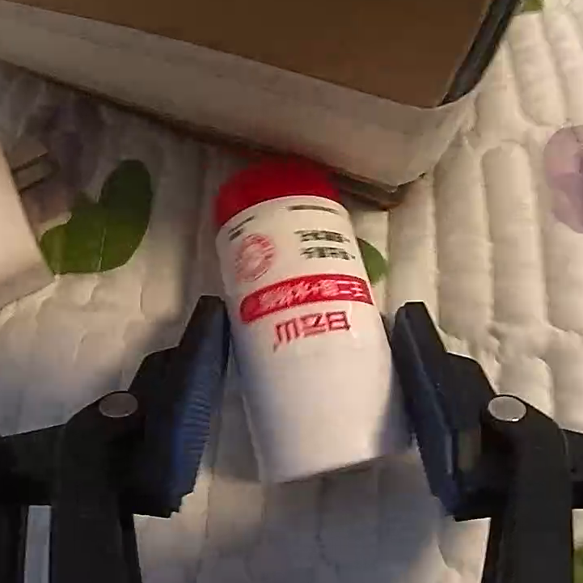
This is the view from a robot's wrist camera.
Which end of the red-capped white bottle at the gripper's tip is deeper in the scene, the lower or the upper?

Upper

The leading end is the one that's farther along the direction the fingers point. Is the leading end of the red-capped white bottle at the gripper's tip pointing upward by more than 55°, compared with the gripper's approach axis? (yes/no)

No

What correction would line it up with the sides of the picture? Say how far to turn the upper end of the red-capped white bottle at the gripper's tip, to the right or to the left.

Turn it 13° right

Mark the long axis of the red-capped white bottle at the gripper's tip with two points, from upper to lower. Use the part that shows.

[267, 161] and [339, 470]

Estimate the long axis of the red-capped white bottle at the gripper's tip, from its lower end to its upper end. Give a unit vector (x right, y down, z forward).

[-0.20, -0.92, 0.34]

